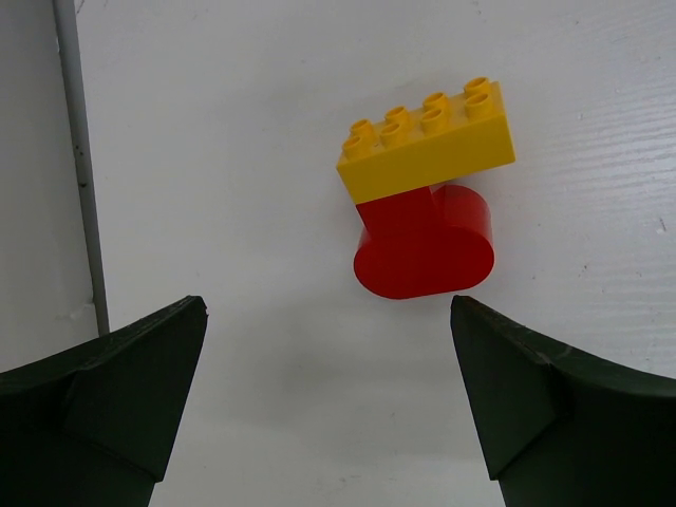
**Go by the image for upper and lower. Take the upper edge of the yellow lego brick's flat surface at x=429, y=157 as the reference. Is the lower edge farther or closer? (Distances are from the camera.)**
Farther.

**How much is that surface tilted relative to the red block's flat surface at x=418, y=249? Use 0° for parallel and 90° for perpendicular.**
2°.

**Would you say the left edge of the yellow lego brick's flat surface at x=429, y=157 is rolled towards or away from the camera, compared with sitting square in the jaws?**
Away.

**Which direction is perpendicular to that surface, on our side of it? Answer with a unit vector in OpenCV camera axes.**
[-0.24, 0.60, -0.76]

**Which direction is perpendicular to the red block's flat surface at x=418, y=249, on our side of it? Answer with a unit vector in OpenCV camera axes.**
[-0.23, 0.62, -0.75]

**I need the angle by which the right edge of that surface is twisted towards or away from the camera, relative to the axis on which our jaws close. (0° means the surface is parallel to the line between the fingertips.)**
Towards by 13°.

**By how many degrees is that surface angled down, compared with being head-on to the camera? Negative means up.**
38

